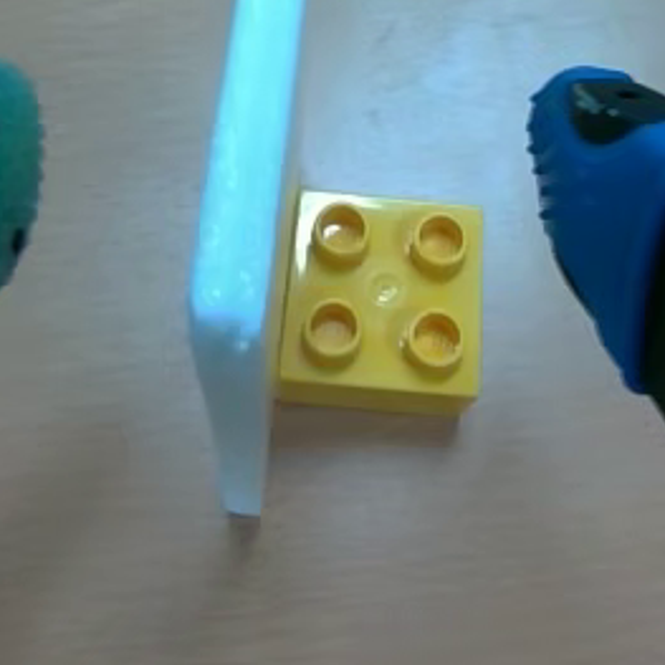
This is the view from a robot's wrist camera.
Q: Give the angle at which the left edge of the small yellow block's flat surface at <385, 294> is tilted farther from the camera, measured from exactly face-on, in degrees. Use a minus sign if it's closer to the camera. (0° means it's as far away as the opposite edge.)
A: -3
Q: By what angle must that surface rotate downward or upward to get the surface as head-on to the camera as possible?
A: turn it 12 degrees down
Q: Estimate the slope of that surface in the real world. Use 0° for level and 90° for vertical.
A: 4 degrees
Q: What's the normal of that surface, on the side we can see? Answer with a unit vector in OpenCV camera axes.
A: x=0.00, y=-0.17, z=-0.99
